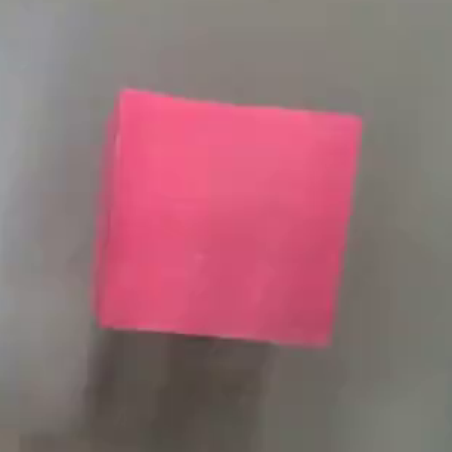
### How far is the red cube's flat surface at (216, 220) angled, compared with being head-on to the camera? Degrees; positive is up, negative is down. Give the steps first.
Normal (right, down, forward): x=0.28, y=-0.01, z=-0.96
Result: 1

